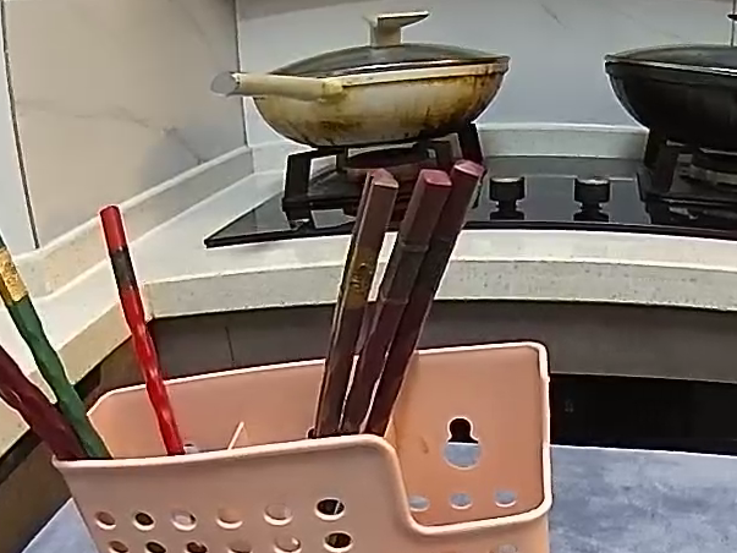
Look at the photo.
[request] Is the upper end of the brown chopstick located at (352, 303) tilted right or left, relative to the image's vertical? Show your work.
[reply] Ends: upper (385, 170); lower (324, 437)
Result: Right.
